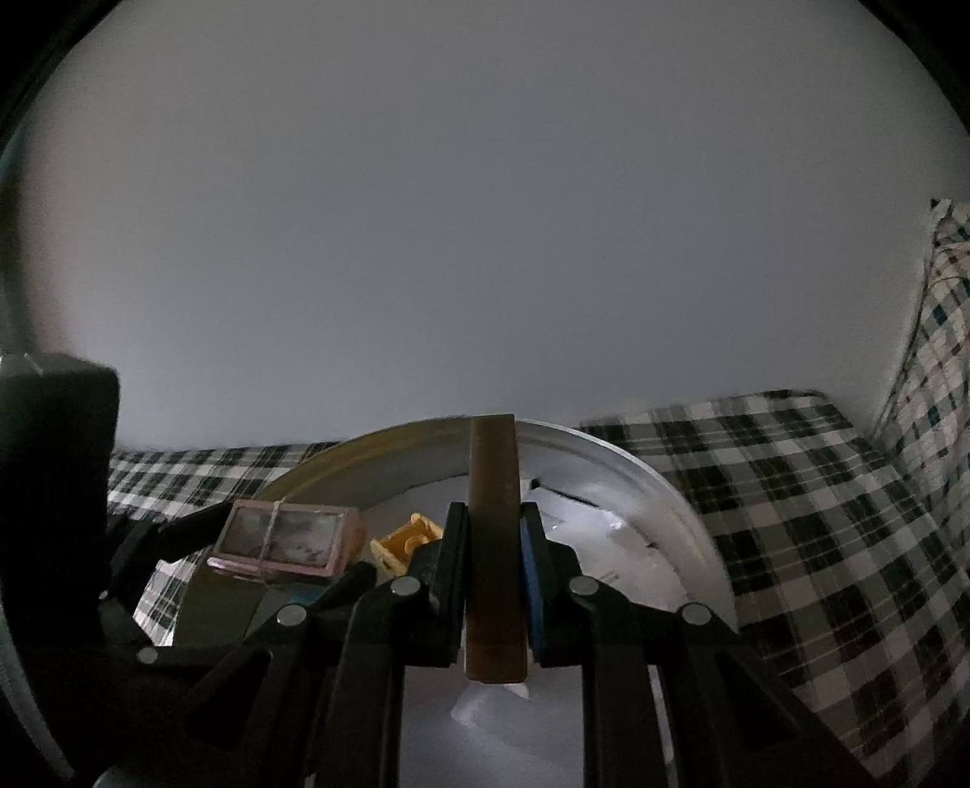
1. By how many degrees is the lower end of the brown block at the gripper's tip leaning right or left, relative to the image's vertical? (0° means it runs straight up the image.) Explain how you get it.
Ends: lower (x=497, y=683); upper (x=494, y=415)
Result: 1° right
